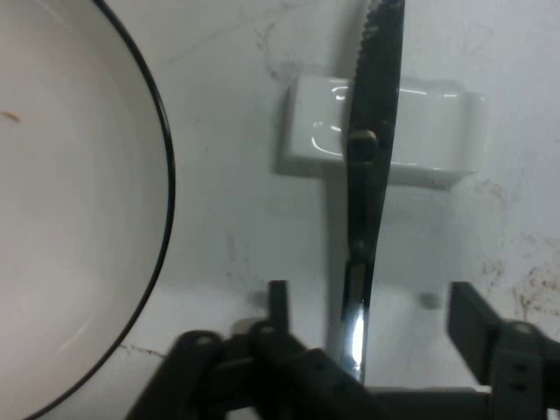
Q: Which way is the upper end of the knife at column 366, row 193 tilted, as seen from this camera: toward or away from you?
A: Toward
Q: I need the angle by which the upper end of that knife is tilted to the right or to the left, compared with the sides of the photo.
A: Right by 5°
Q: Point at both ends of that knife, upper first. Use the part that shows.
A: column 384, row 0 and column 350, row 380
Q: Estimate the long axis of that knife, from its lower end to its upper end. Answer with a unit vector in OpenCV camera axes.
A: (0.05, -0.98, -0.21)
